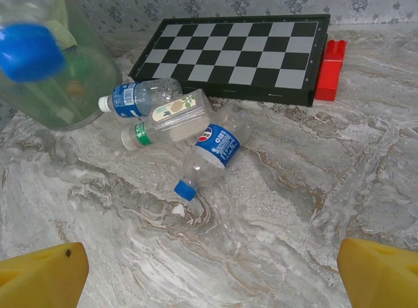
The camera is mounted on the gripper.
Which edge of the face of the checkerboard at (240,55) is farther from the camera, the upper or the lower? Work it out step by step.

Normal (right, down, forward): x=-0.26, y=-0.49, z=-0.83
Result: upper

